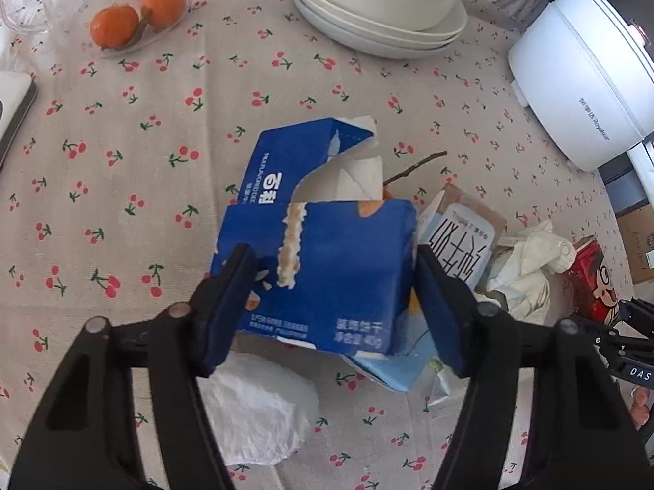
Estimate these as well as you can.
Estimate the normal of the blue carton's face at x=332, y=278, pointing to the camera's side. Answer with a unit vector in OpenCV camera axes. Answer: [-0.43, -0.21, -0.88]
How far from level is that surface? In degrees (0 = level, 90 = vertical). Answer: 43 deg
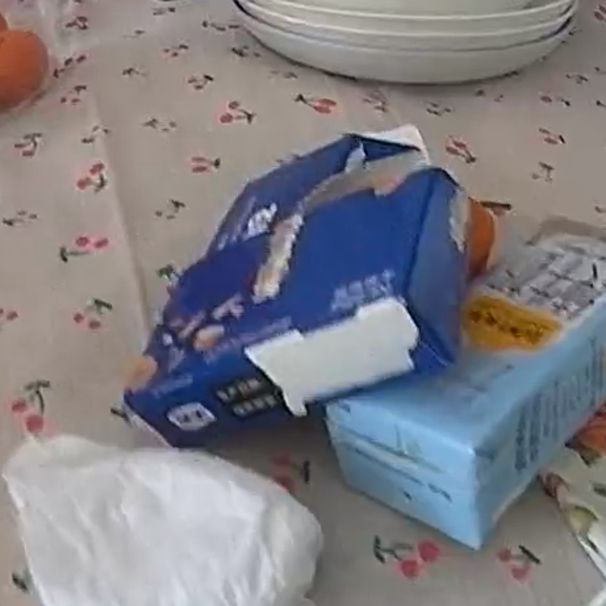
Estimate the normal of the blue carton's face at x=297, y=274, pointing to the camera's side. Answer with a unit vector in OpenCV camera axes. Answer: [-0.55, -0.70, -0.46]
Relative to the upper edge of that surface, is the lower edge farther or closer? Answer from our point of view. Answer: closer
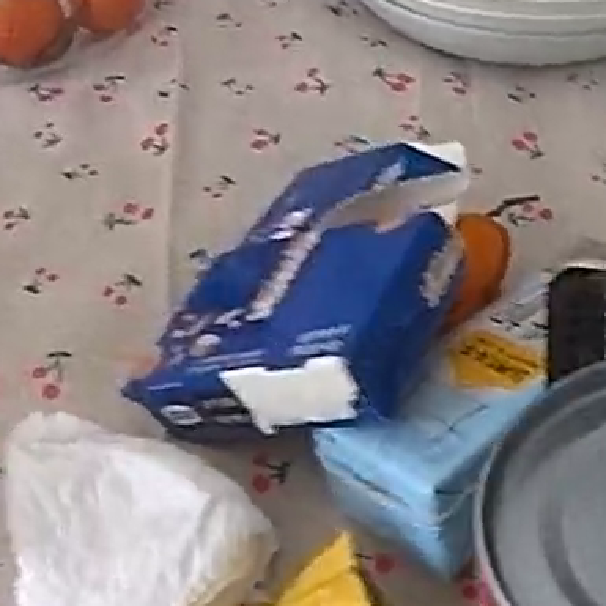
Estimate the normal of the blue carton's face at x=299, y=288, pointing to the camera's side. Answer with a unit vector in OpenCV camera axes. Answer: [-0.53, -0.73, -0.43]
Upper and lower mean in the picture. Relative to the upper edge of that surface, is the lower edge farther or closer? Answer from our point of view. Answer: closer
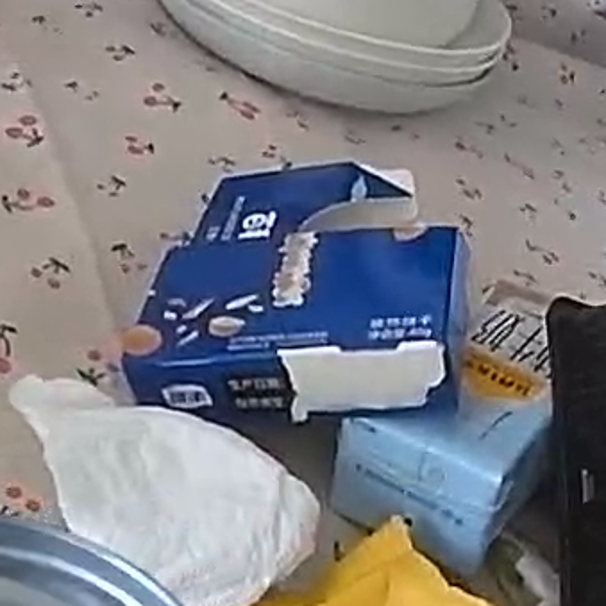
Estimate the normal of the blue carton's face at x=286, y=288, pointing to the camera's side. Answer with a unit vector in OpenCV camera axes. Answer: [-0.22, -0.81, -0.54]
